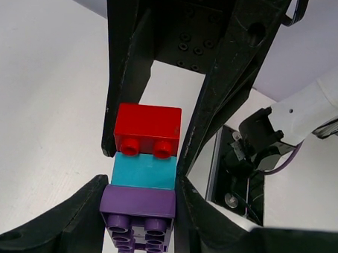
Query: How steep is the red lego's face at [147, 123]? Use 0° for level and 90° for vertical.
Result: 24°
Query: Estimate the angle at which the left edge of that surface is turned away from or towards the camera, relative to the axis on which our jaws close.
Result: 0°
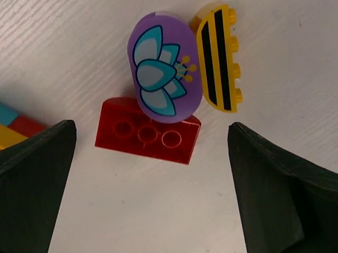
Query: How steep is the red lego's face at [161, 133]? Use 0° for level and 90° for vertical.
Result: 1°
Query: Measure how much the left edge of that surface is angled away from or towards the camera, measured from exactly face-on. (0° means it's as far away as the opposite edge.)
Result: 2° towards the camera
